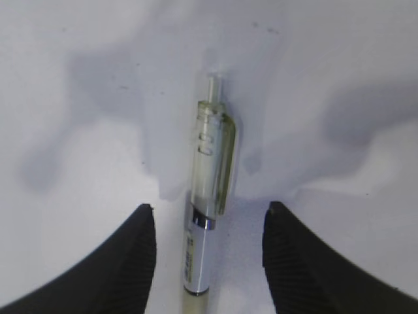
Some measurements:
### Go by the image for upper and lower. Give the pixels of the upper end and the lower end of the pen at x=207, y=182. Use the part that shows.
x=221, y=76 and x=193, y=299

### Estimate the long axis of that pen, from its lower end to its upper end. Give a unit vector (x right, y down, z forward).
(0.12, -0.95, -0.30)

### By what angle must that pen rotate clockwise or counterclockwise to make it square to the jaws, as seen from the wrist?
Turn it counterclockwise by 7 degrees

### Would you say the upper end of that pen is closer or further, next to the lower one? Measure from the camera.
Closer

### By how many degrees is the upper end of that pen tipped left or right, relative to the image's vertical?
Right by 7 degrees

